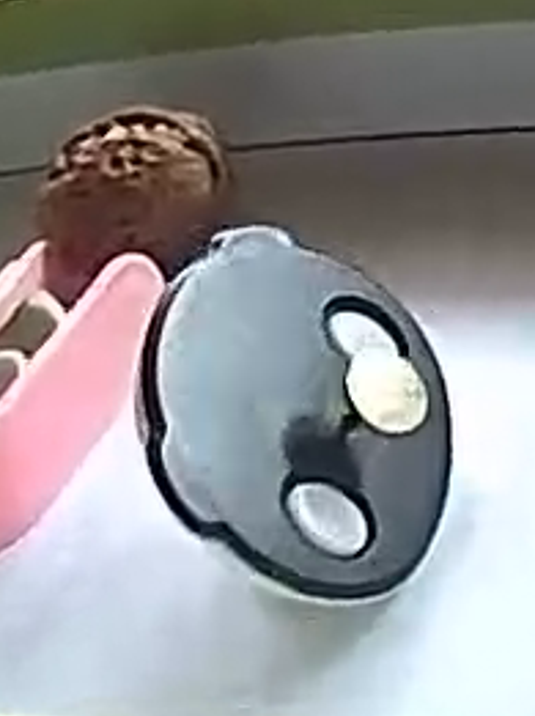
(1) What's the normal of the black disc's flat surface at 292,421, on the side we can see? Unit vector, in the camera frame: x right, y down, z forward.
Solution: [0.51, -0.44, -0.74]
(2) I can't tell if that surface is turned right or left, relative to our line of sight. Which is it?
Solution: Right.
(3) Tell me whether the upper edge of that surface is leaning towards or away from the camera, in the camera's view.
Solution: Away.
